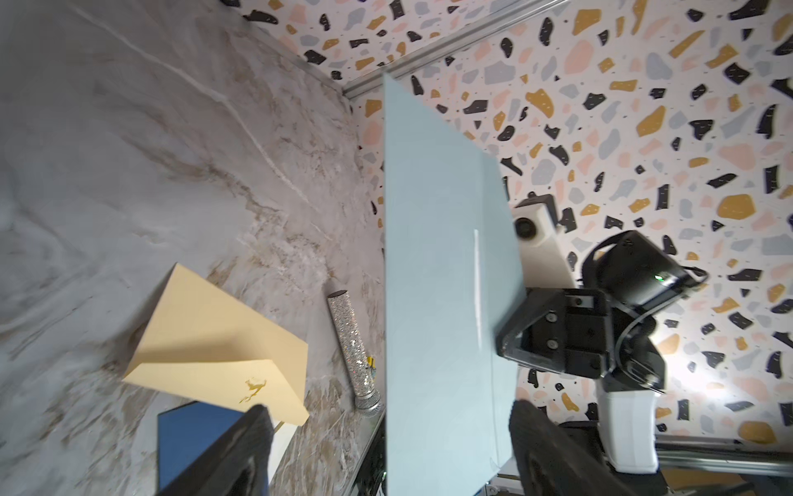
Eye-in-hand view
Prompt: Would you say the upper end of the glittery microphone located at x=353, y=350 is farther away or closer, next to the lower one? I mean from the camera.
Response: Closer.

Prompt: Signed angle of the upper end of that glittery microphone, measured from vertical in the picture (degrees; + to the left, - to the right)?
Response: 16

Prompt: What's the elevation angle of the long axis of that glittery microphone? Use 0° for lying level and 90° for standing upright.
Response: 3 deg.

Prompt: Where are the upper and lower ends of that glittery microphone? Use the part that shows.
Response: x=336, y=291 and x=372, y=416

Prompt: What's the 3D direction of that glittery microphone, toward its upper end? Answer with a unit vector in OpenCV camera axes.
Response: [-0.27, -0.96, -0.10]

